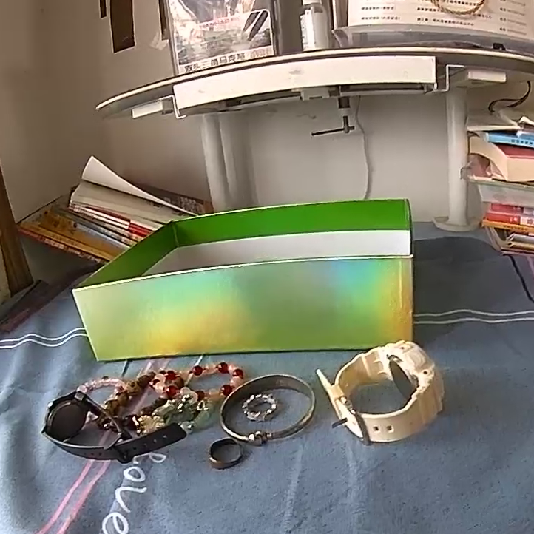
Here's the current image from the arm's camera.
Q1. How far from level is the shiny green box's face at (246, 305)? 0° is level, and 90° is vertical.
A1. 90 degrees.

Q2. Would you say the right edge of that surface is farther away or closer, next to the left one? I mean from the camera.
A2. Closer.

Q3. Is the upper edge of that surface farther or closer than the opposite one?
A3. Closer.

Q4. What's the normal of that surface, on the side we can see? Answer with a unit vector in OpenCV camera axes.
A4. x=-0.27, y=0.35, z=-0.90

